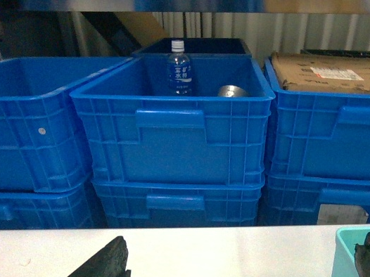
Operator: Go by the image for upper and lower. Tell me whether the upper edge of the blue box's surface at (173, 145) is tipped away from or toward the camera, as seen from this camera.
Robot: Toward the camera
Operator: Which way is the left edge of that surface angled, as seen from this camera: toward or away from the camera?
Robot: Away from the camera
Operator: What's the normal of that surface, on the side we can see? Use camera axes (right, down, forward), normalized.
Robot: (-0.12, 0.45, -0.88)
